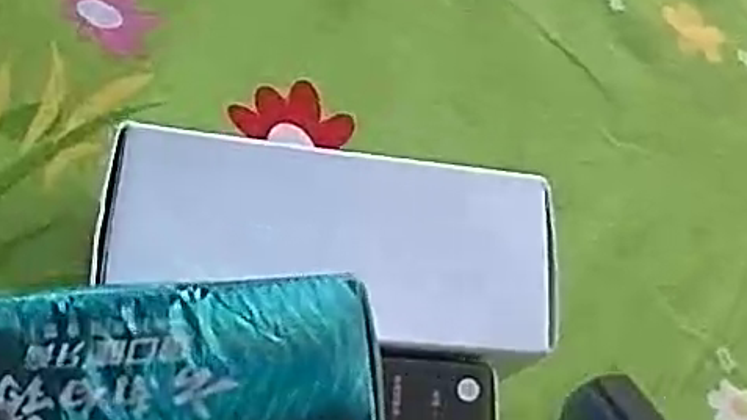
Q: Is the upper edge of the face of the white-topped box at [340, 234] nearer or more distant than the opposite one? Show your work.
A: Normal (right, down, forward): x=0.24, y=-0.34, z=-0.91
Result: More distant.
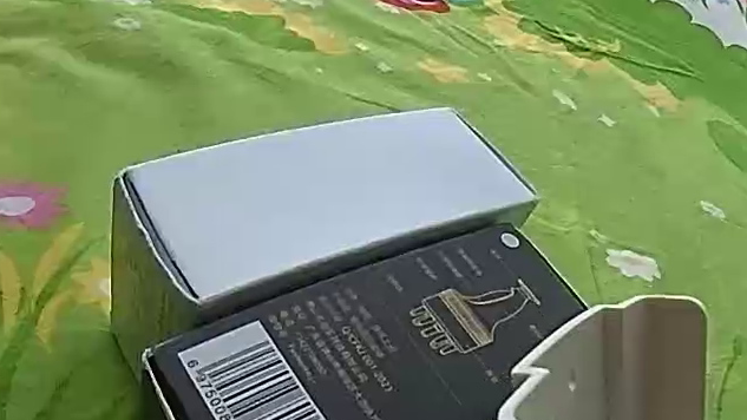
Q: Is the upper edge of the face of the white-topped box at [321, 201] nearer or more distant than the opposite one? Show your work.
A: Normal (right, down, forward): x=0.29, y=-0.72, z=-0.63
Result: More distant.
